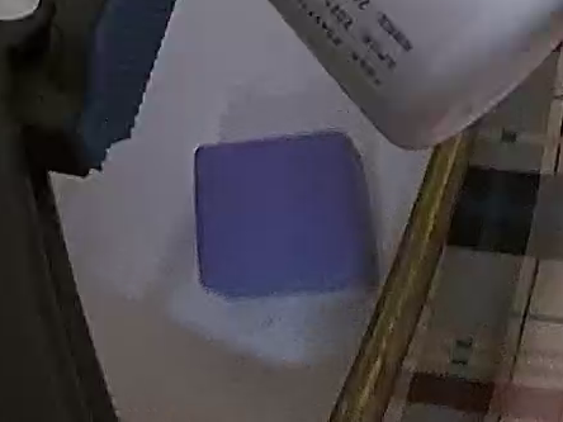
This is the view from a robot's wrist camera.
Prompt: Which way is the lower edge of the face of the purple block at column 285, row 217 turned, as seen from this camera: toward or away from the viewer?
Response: toward the viewer

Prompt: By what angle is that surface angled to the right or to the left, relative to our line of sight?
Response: 14° to the left

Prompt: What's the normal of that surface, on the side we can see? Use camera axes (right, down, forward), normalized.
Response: (-0.24, -0.20, -0.95)

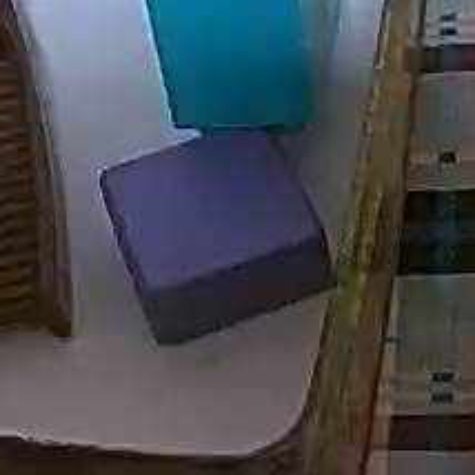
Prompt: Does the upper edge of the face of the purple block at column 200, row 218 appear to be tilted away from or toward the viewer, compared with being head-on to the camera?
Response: away from the viewer

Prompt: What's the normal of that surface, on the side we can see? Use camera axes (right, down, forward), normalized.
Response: (-0.14, -0.59, -0.79)

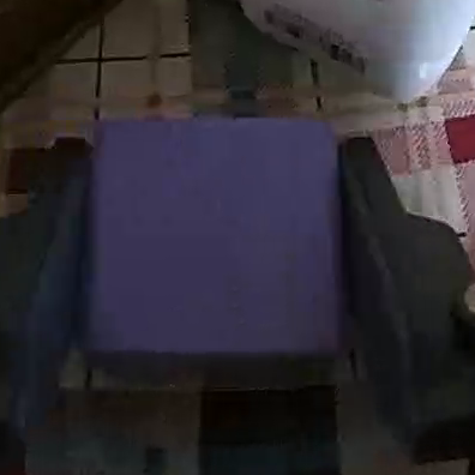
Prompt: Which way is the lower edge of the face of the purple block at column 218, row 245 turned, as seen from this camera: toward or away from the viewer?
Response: toward the viewer

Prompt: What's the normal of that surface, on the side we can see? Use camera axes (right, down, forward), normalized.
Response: (0.03, -0.25, -0.97)

